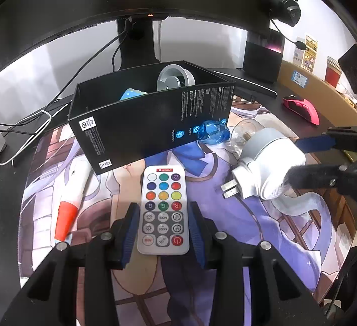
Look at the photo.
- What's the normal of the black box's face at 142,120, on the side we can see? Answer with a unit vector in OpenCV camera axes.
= [0.46, 0.68, -0.57]
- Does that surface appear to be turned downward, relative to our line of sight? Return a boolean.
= true
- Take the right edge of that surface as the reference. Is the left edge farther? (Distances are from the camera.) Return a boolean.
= false
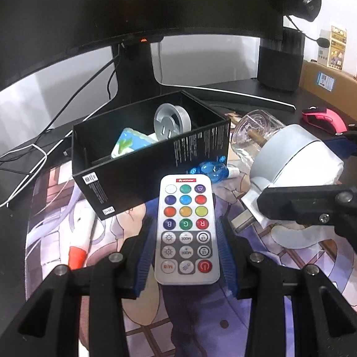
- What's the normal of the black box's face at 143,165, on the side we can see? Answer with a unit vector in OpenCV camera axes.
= [0.45, 0.61, -0.65]
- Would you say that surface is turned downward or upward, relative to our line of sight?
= down
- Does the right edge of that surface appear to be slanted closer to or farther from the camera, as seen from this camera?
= farther
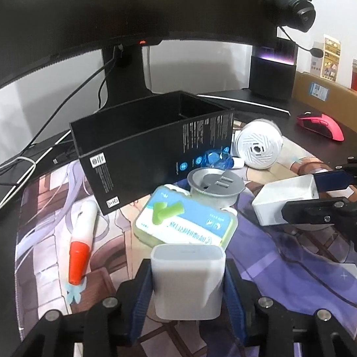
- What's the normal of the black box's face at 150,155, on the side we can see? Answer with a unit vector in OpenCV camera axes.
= [0.53, 0.51, -0.68]
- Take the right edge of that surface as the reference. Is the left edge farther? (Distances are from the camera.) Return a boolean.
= false
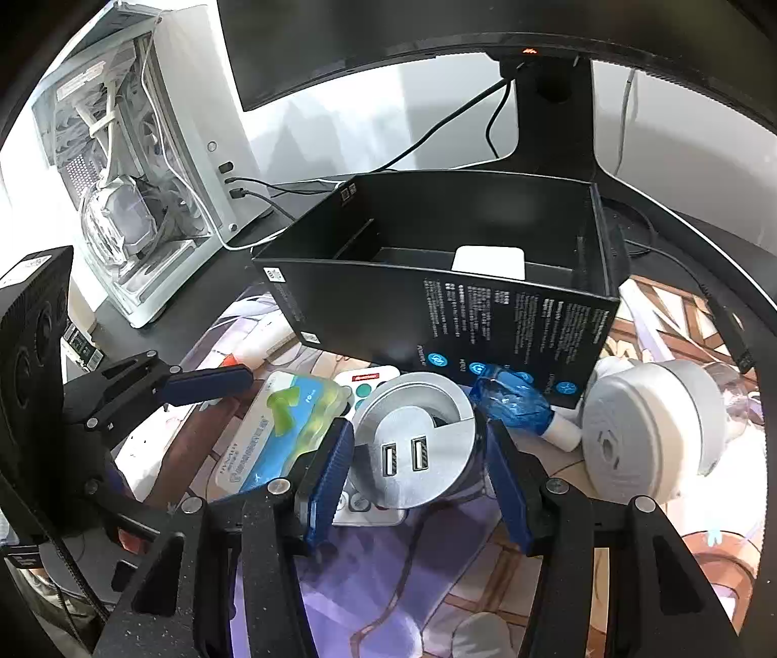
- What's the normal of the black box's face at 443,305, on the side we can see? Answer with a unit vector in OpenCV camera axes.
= [-0.43, 0.71, -0.56]
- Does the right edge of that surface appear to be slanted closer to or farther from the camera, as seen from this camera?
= closer
